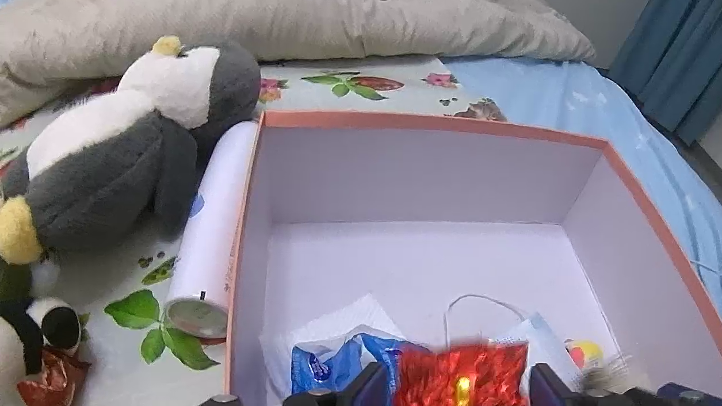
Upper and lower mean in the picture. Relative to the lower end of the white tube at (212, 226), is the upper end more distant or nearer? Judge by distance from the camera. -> more distant
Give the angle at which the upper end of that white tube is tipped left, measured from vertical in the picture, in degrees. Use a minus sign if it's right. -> -13
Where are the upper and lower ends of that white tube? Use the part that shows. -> (244, 119) and (192, 336)
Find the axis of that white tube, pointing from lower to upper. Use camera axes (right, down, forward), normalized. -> [-0.03, -0.72, 0.70]
